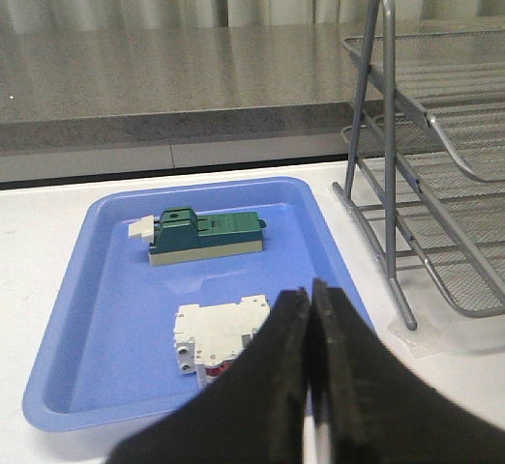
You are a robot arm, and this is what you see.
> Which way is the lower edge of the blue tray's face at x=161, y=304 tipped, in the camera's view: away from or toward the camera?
Toward
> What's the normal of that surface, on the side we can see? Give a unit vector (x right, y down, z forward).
x=-0.06, y=-0.83, z=-0.55
